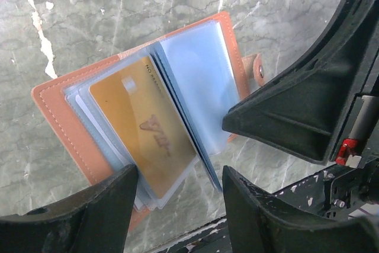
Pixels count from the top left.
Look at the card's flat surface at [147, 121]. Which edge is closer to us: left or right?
Left
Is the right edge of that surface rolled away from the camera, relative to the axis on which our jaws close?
Yep
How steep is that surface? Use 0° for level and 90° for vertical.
7°
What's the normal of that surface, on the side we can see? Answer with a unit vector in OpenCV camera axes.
(0.56, 0.14, -0.82)
